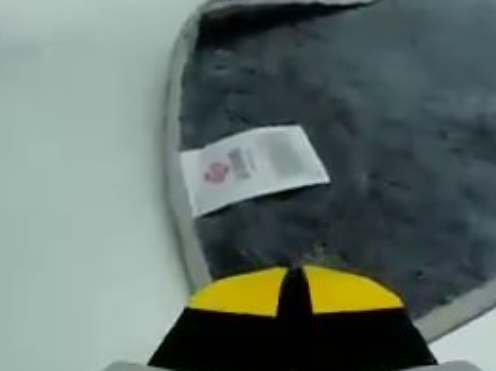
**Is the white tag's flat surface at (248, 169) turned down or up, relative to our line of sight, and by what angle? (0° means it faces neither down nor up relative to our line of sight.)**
36 deg up

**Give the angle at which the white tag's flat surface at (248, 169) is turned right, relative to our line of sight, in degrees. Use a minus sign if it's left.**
0

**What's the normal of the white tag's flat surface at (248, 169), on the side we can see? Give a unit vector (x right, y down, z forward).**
x=-0.01, y=-0.56, z=-0.83

